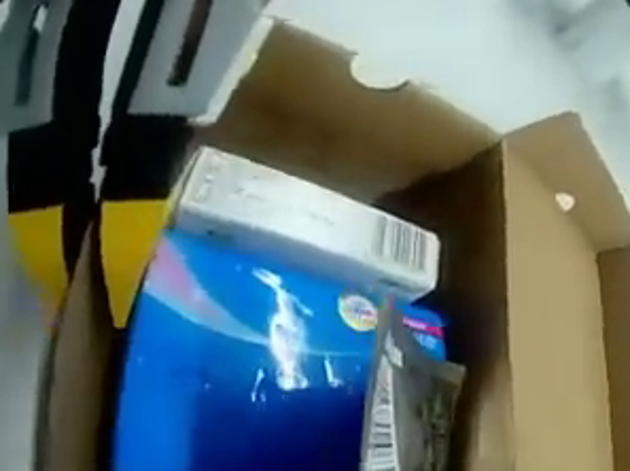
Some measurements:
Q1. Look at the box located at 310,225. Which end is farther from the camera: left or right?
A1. right

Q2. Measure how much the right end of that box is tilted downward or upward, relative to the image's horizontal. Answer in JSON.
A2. {"direction": "down", "degrees": 19}

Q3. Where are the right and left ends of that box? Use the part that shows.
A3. 440,274 and 180,184

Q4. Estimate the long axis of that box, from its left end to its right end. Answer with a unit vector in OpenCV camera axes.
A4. (0.90, 0.33, 0.28)

